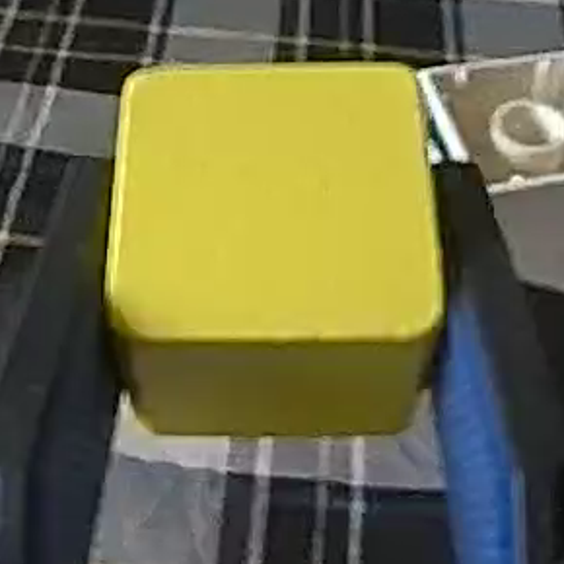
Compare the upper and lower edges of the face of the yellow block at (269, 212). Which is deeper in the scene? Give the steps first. Normal (right, down, forward): (-0.01, -0.42, -0.91)
Result: The upper edge
